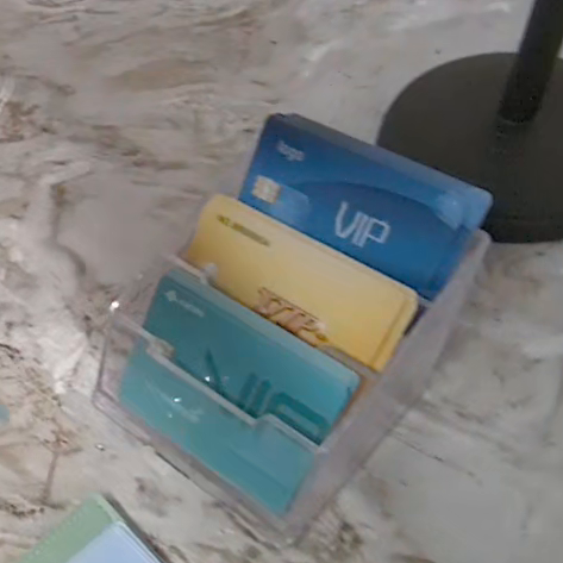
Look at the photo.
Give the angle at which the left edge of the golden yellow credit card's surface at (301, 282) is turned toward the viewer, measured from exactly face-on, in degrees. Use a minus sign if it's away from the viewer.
-21
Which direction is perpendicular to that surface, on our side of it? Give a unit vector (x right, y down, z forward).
(-0.38, -0.07, -0.92)
